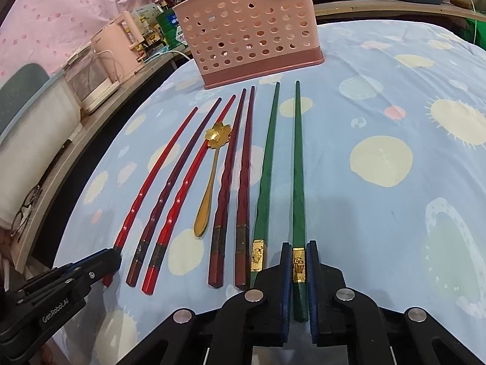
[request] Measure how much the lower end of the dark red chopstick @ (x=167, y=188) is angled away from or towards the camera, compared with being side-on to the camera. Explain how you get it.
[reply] Ends: lower (x=130, y=285); upper (x=220, y=98)
Axis, upper to lower (right, down, forward): x=-0.26, y=0.78, z=-0.57
Result: towards the camera by 32°
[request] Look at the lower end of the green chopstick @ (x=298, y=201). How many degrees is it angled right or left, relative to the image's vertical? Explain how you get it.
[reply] Ends: lower (x=300, y=322); upper (x=297, y=80)
Result: right by 1°
